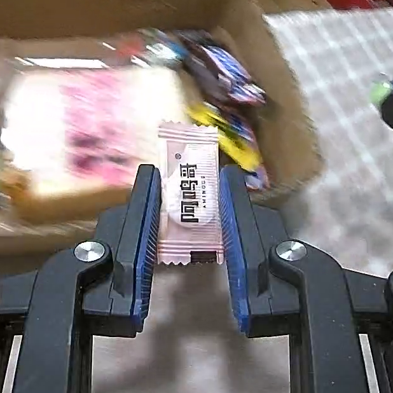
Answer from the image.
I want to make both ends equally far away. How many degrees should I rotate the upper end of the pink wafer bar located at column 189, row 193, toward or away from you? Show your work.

Ends: upper column 187, row 122; lower column 191, row 265
Axis, lower to upper (right, down, forward): [-0.03, -0.98, 0.22]
Result: turn it 14° toward me

